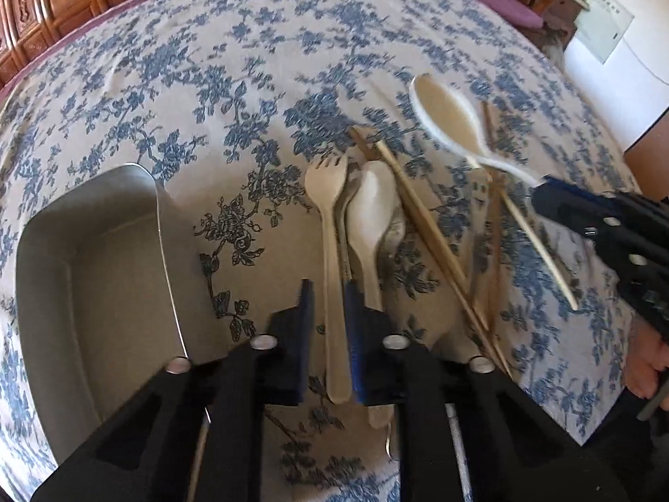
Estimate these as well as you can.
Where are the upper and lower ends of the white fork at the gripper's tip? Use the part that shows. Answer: (x=322, y=156) and (x=341, y=403)
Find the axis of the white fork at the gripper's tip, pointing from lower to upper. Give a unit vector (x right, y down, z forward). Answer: (-0.08, -0.98, 0.20)
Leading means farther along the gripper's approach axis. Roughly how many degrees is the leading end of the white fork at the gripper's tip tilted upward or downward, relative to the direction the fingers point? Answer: Up by 56 degrees.
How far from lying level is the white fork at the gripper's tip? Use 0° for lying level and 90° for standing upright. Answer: 5 degrees.
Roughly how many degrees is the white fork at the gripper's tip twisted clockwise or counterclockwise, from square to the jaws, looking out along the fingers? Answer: CCW by 5 degrees.
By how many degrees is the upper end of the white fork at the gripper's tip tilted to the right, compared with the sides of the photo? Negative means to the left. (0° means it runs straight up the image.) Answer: -4
